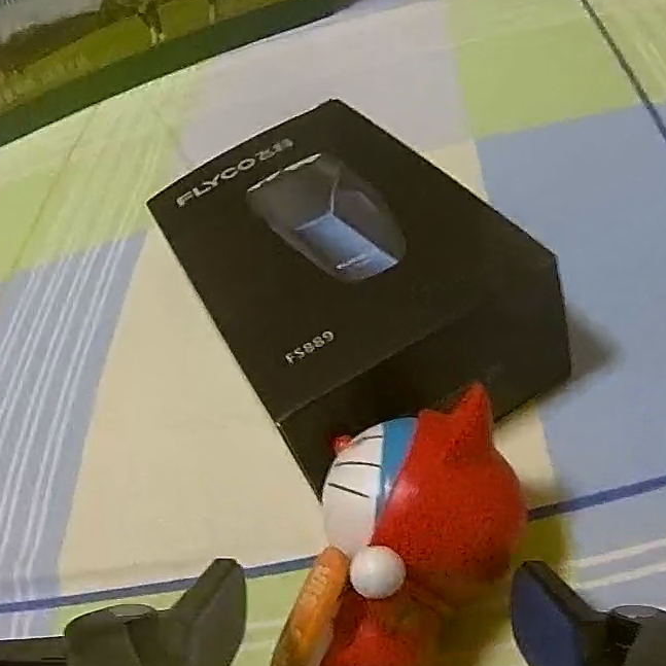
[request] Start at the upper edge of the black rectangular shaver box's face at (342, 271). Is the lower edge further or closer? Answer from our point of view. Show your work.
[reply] Normal (right, down, forward): [-0.30, -0.67, -0.68]
Result: Closer
